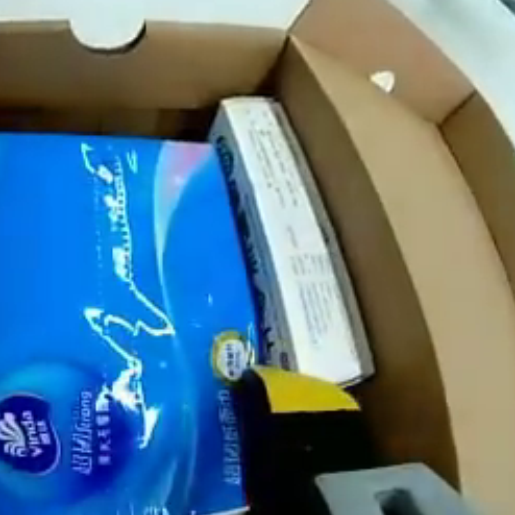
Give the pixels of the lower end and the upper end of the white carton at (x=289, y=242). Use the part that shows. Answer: (x=331, y=391) and (x=232, y=97)
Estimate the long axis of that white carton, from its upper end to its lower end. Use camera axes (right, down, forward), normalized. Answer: (0.28, 0.88, -0.37)
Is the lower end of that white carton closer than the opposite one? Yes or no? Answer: yes
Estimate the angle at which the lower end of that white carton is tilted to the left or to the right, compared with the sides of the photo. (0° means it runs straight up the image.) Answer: right by 19 deg
